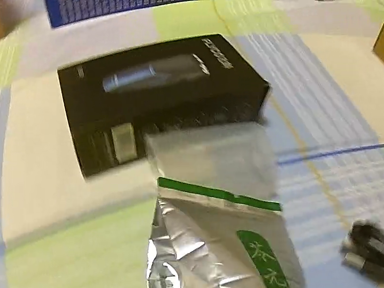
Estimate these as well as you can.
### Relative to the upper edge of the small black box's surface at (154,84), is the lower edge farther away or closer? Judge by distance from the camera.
Closer

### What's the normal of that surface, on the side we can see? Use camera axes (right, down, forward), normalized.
x=0.04, y=-0.66, z=-0.75

